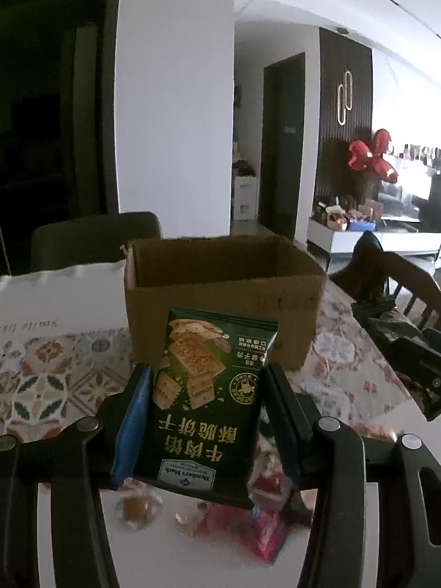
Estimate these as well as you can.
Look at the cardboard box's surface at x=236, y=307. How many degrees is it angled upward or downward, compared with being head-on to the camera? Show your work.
Normal (right, down, forward): (0.21, 0.51, -0.84)
Result: downward by 34°
